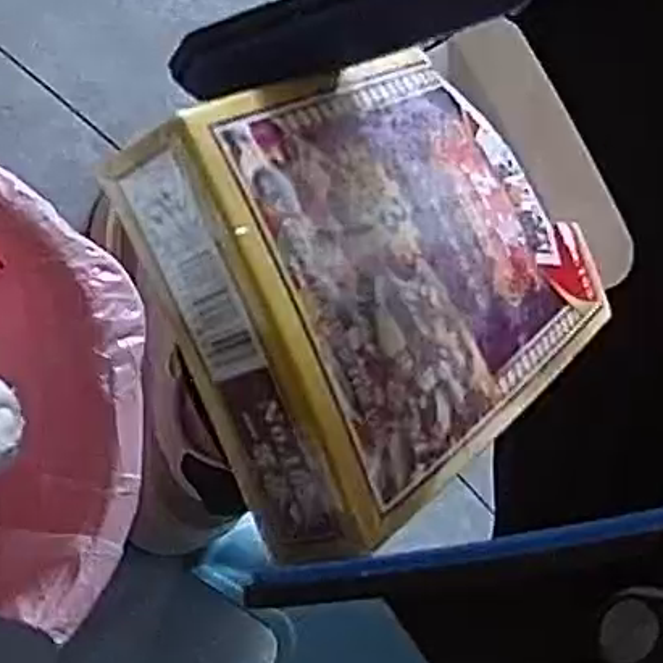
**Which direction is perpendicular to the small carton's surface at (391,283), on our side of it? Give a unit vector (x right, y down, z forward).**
x=0.70, y=-0.26, z=-0.66

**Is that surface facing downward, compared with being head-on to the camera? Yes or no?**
no

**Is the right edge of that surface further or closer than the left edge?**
further

